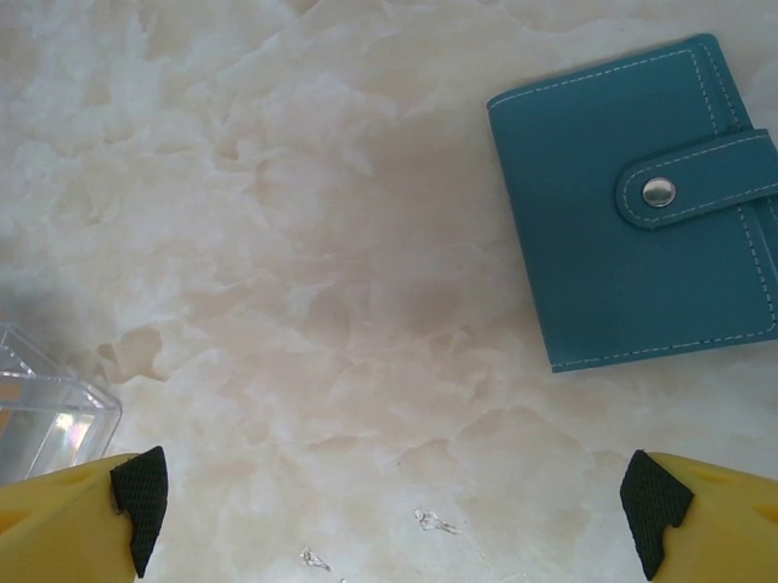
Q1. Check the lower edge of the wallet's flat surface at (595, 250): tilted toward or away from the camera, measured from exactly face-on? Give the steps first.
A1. Normal (right, down, forward): (-0.30, -0.16, -0.94)
Result: toward

